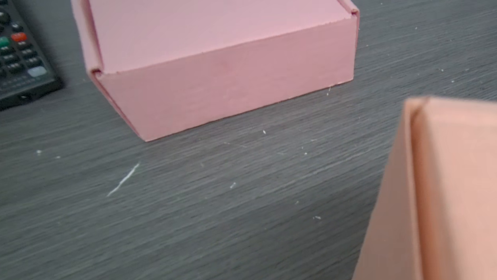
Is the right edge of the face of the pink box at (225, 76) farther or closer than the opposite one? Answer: farther
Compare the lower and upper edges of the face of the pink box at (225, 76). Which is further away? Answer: the lower edge
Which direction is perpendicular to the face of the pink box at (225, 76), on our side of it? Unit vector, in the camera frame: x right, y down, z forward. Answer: x=0.28, y=0.60, z=-0.75
